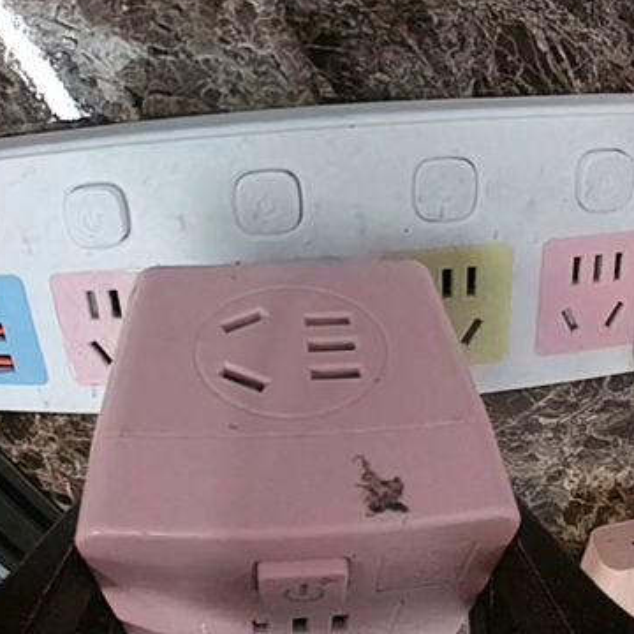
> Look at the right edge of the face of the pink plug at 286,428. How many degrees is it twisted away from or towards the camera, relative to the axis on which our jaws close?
0°.
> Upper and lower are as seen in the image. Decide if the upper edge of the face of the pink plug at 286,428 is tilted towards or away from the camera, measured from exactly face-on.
Away.
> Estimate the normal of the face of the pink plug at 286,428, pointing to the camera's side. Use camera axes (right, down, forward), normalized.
[0.02, -0.77, -0.64]
